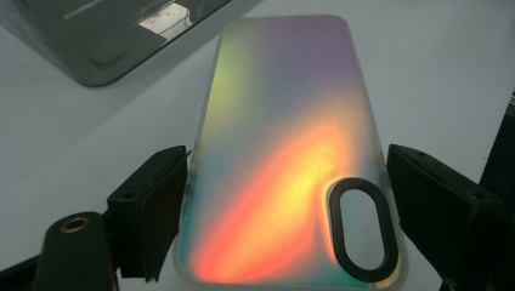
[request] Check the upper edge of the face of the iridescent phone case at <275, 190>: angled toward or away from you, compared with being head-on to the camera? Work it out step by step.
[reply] Normal (right, down, forward): (-0.05, -0.51, -0.86)
Result: away
